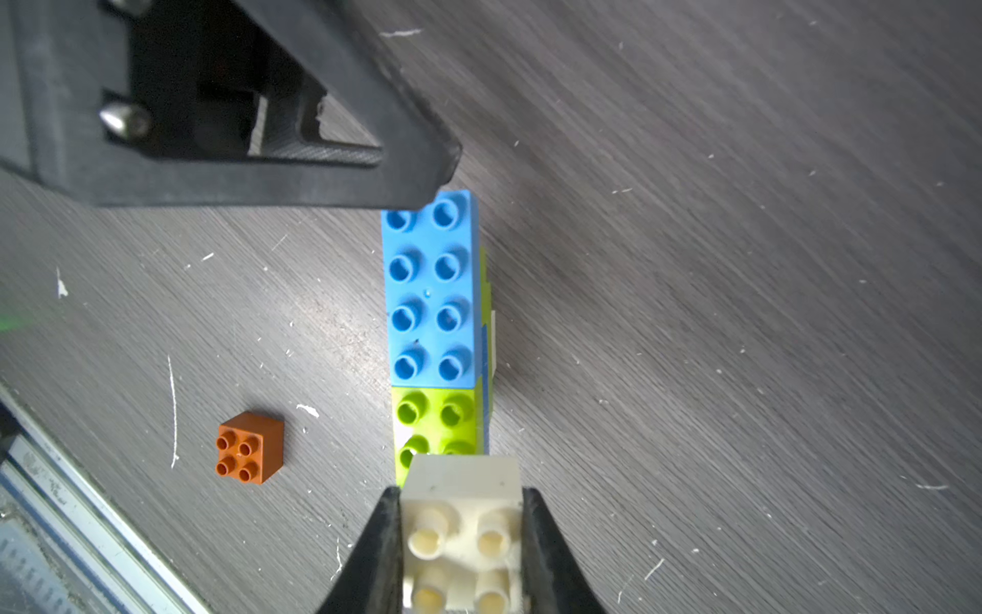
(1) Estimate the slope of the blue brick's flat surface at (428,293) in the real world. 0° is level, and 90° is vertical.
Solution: 7°
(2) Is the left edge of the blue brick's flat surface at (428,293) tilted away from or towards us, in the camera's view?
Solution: Away
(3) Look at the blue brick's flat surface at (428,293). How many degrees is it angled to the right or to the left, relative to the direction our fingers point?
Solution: 6° left
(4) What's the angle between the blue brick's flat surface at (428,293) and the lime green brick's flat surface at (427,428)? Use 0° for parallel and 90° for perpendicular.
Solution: 5°
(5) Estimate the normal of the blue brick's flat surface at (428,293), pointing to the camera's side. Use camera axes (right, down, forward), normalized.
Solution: (-0.07, 0.03, -1.00)
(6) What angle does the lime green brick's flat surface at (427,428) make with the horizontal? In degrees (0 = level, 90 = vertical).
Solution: 2°
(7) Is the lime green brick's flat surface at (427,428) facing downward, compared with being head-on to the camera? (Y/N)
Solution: Y
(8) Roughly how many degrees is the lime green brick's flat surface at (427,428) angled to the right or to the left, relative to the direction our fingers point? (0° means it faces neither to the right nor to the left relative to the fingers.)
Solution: 9° left
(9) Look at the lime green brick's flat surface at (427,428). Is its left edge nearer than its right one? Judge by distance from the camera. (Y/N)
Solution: N
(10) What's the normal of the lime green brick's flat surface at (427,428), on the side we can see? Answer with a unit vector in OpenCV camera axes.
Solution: (-0.12, 0.11, -0.99)
